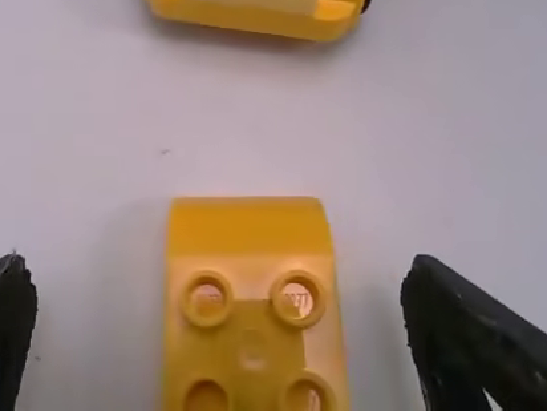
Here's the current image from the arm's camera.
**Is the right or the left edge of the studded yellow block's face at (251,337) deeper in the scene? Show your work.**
Normal (right, down, forward): x=0.19, y=-0.27, z=-0.94
Result: the right edge

